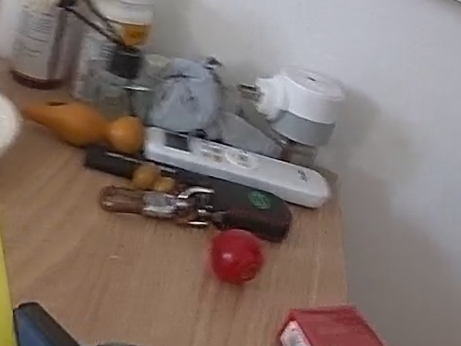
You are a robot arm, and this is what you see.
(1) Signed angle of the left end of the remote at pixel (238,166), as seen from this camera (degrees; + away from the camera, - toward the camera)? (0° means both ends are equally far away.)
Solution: -16
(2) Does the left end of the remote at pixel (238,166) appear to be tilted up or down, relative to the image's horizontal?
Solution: up
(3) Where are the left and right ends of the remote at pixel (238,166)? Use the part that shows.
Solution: (144,140) and (330,193)
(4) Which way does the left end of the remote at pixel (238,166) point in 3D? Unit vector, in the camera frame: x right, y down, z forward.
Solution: (-0.93, -0.25, -0.27)
